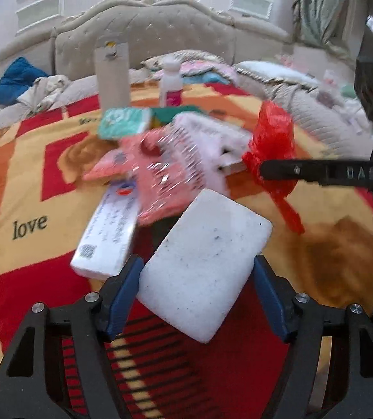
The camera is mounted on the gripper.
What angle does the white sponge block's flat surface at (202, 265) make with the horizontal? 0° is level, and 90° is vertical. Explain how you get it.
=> Normal (right, down, forward): x=-0.05, y=-0.48, z=-0.88
Up: x=0.05, y=-0.64, z=-0.77
Result: 13°
